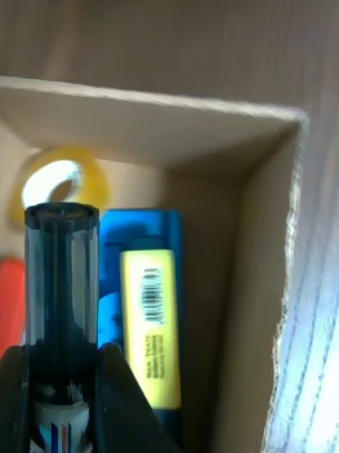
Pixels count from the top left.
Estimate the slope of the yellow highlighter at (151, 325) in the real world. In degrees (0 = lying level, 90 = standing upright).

2°

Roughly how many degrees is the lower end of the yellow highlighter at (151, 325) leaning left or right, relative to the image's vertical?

6° right

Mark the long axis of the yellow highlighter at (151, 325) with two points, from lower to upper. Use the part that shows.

(159, 408) and (143, 249)

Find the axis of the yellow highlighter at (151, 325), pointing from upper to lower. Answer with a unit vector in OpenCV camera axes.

x=0.11, y=0.98, z=-0.14

